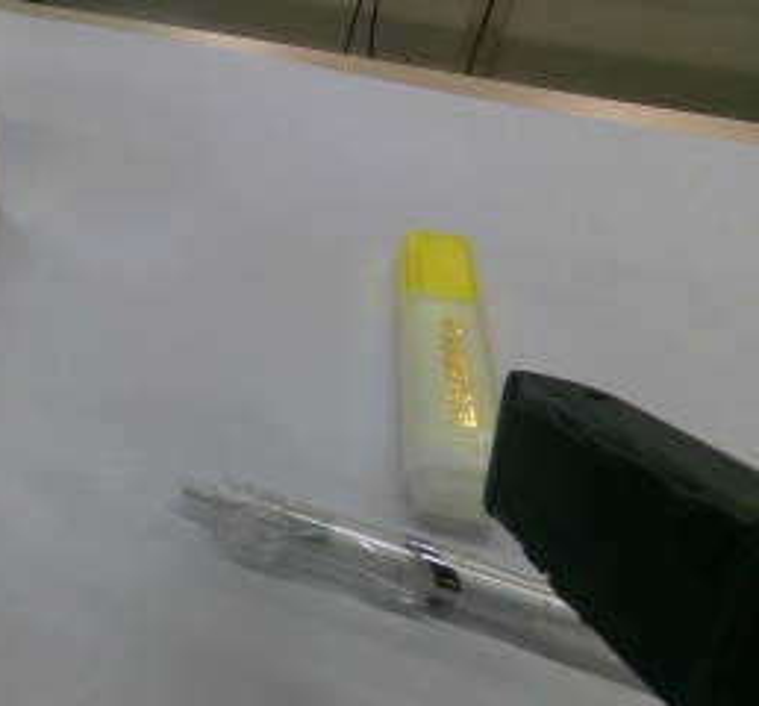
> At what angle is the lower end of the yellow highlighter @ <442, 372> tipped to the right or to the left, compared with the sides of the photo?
right by 2 degrees
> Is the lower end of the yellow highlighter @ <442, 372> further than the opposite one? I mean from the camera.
no
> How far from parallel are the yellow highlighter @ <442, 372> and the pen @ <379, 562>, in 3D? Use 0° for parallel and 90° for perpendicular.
83 degrees
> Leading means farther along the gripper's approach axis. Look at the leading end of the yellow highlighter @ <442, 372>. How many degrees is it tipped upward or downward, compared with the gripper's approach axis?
up by 25 degrees
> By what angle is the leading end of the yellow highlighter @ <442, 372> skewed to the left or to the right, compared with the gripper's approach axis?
right by 20 degrees
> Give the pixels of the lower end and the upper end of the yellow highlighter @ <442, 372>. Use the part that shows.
<447, 520> and <436, 228>
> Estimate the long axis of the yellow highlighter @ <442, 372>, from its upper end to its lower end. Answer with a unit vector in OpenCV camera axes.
(-0.04, 0.65, -0.76)
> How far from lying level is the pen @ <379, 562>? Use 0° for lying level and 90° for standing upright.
3 degrees
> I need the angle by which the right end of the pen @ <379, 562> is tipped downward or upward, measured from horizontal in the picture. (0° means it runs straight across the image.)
down by 19 degrees
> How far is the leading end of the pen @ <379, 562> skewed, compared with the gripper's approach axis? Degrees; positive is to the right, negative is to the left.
-65
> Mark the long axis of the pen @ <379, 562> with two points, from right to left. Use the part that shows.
<645, 653> and <178, 495>
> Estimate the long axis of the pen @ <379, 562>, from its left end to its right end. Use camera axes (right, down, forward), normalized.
(0.97, 0.24, -0.01)
